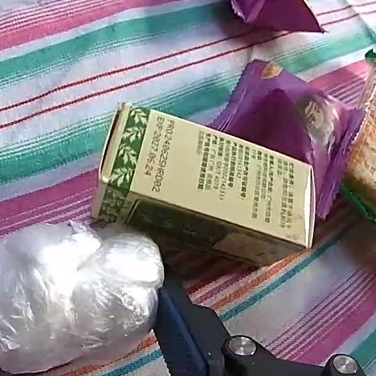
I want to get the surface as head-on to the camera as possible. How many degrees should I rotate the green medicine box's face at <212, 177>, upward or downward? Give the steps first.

Normal (right, down, forward): [0.31, -0.36, -0.88]
Result: Turn it 25° downward.

